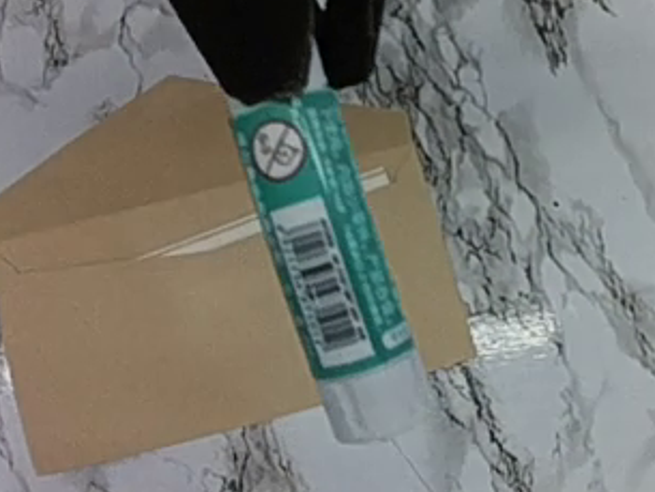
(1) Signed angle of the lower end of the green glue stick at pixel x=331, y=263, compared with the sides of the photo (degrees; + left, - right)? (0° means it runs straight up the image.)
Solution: -17
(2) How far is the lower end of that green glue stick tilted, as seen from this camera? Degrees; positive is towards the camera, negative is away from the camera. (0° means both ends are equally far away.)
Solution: -7
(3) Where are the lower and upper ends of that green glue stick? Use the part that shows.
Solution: x=388, y=437 and x=282, y=87
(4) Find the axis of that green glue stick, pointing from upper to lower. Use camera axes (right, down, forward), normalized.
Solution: (0.28, 0.95, 0.09)
